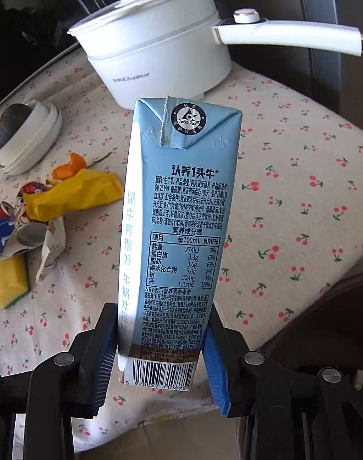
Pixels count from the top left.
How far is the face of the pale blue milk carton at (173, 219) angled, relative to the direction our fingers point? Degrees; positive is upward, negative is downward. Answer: 0
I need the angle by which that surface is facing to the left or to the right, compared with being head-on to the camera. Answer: To the right by 3°.
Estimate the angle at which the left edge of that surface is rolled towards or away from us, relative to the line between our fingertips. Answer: Away from us by 1°.
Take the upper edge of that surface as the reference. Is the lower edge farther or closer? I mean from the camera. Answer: Farther.
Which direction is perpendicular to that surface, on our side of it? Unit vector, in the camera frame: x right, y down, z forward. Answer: [0.07, 0.23, -0.97]
